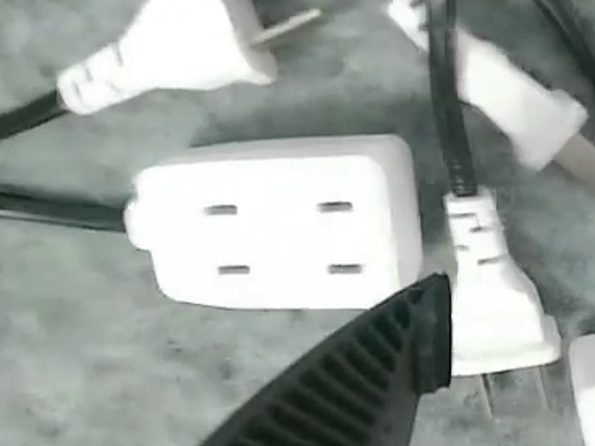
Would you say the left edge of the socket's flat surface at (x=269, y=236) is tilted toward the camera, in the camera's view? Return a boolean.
False
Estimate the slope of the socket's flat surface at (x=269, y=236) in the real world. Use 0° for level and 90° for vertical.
3°.
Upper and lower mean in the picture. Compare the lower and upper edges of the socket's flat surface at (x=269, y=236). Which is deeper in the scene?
Lower.
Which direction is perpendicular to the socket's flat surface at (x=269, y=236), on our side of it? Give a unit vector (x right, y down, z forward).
x=-0.24, y=0.38, z=-0.90
